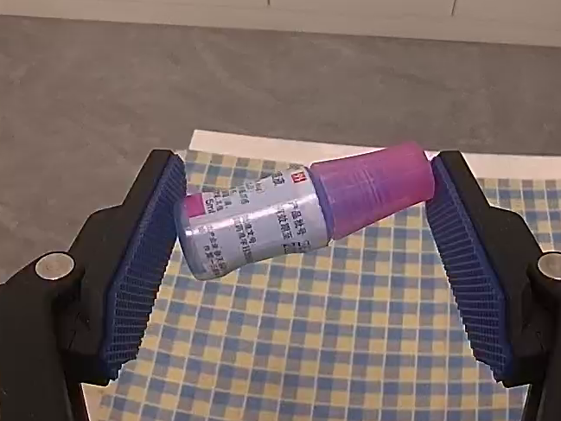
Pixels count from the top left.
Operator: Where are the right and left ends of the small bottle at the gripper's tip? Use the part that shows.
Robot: (430, 166) and (180, 246)
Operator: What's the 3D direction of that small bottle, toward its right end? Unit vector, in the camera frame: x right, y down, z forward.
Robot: [0.95, -0.30, 0.05]
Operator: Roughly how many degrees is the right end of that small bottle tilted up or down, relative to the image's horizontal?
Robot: Up by 18 deg
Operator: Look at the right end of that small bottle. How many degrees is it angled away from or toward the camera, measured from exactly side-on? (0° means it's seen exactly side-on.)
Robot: Away by 6 deg
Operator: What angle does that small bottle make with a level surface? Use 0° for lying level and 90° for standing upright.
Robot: 5 deg
